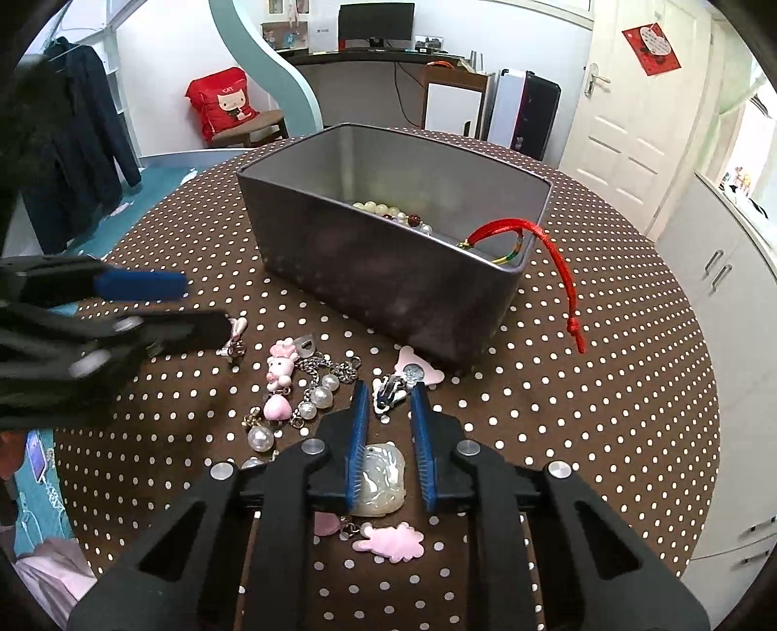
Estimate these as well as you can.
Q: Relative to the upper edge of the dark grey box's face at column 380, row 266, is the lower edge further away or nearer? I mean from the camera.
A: further away
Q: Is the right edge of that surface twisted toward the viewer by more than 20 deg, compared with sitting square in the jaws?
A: yes
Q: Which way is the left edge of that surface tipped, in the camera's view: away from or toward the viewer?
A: away from the viewer
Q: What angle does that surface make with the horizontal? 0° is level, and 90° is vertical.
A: 89 deg
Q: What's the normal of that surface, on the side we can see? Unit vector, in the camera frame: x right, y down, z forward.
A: (-0.52, 0.66, -0.54)
